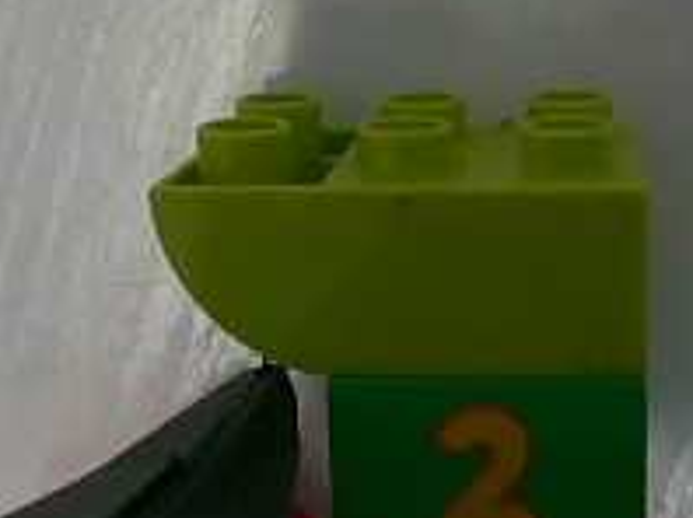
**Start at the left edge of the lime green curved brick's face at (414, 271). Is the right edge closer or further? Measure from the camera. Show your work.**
Normal (right, down, forward): (-0.18, 0.40, -0.90)
Result: closer

